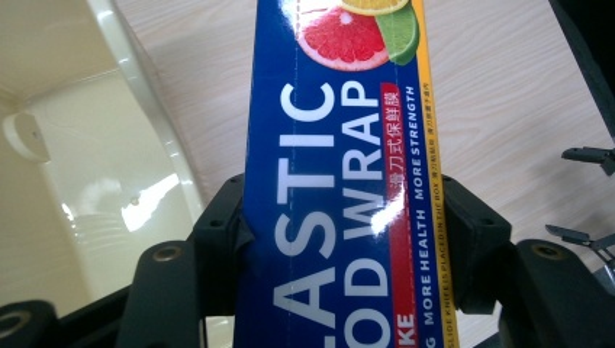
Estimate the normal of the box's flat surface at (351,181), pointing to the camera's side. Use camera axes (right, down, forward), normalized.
x=0.02, y=-0.26, z=-0.97

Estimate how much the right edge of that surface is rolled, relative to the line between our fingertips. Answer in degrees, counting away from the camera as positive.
1

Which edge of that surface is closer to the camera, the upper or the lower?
the lower edge

